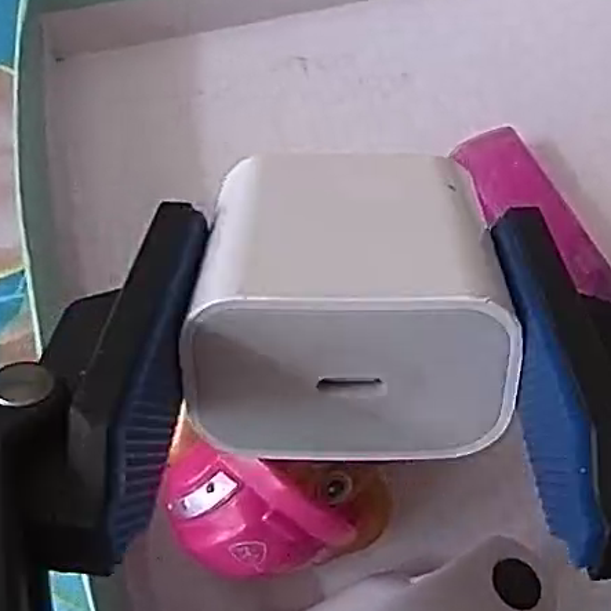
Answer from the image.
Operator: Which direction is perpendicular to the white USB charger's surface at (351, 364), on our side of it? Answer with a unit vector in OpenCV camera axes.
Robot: [-0.03, 0.61, -0.79]
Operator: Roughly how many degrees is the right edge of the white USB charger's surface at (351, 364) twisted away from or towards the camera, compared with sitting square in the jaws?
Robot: 0°
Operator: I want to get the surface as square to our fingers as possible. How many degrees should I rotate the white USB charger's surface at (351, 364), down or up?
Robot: Turn it up by 2°
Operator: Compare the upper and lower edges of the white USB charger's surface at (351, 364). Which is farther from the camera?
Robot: Lower
